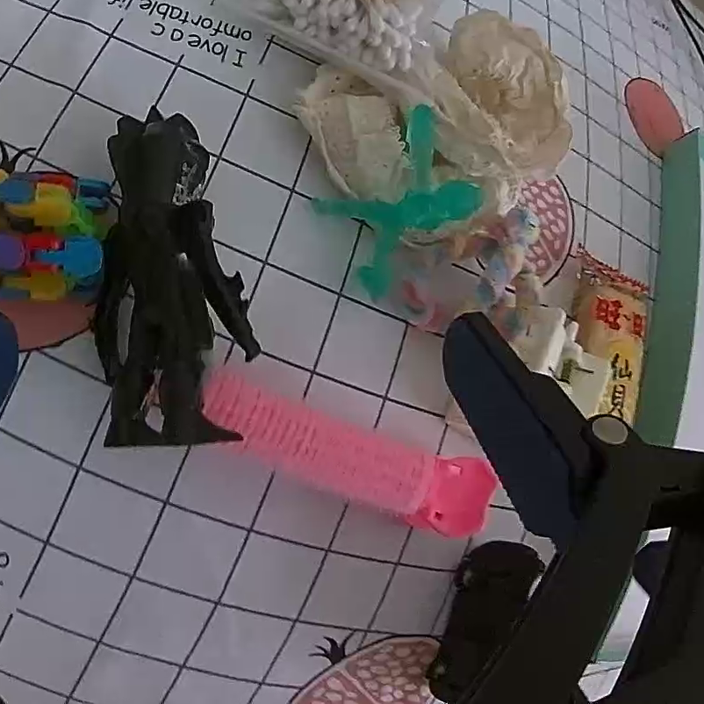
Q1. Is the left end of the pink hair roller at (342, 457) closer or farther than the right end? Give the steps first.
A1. Ends: left (200, 386); right (487, 515)
Axis, right to left (right, down, forward): x=-0.84, y=-0.46, z=-0.30
Result: closer

